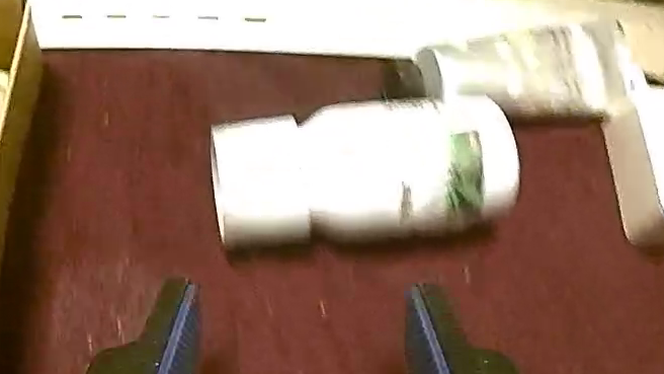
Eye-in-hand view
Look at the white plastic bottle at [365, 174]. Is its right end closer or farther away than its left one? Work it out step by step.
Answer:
Ends: right [518, 157]; left [213, 189]
Axis, left to right (right, down, forward): (0.98, -0.11, 0.17)
Result: Farther away.
